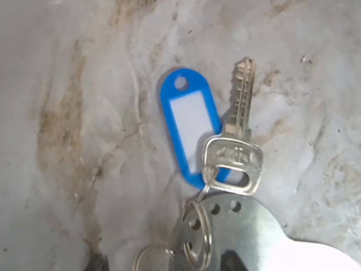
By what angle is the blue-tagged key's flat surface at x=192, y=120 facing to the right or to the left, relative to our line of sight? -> 3 degrees right.
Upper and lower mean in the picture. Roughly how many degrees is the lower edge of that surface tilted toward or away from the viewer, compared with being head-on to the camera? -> 6 degrees toward.
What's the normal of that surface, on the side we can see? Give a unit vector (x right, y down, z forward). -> x=0.01, y=-0.06, z=-1.00
